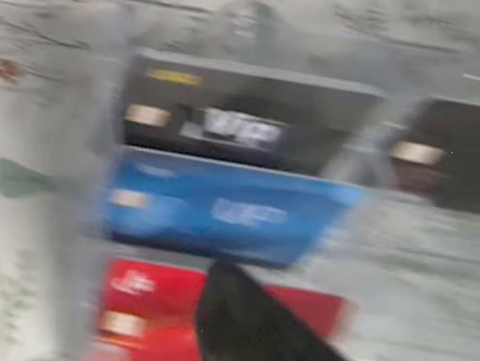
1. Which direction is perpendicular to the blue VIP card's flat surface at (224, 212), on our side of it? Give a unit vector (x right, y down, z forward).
[0.28, 0.76, -0.58]
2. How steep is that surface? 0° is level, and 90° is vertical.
75°
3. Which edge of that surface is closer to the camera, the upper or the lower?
The upper edge
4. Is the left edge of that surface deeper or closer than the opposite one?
Closer
